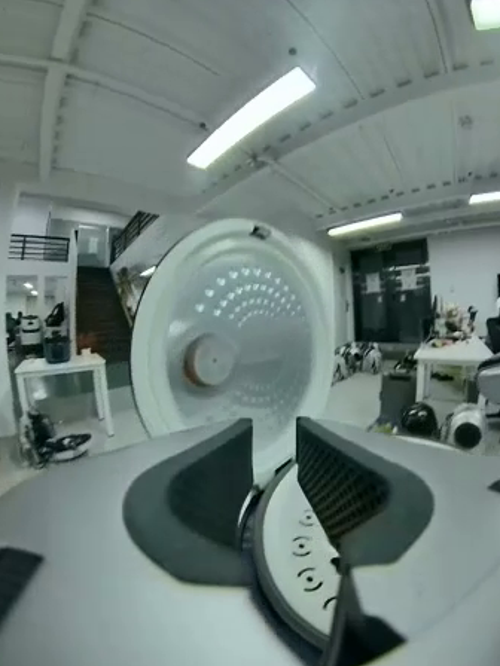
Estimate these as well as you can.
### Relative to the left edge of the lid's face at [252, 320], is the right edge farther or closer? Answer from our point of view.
Farther

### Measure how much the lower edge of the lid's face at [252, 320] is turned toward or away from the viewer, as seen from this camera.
3 deg toward

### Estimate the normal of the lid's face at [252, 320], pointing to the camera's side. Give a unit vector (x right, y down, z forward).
[0.69, 0.00, -0.73]

